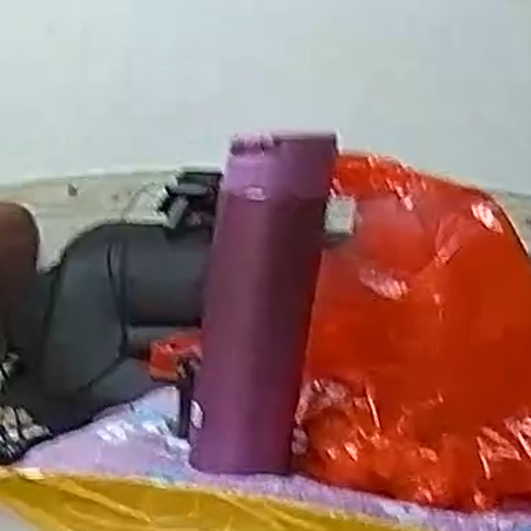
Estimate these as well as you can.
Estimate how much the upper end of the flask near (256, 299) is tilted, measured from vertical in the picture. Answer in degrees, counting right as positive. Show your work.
Ends: upper (283, 127); lower (232, 476)
Result: 8
